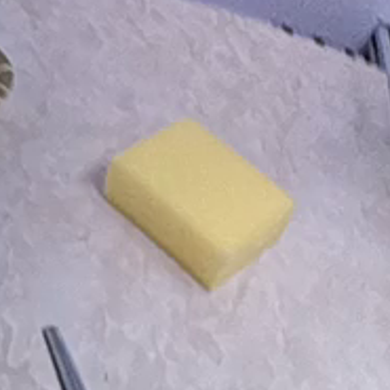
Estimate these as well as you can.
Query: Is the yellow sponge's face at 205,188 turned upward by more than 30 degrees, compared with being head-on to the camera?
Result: yep
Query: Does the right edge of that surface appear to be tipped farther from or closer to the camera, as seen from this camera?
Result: farther from the camera
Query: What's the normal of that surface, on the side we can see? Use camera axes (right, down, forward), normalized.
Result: [0.26, -0.69, -0.67]
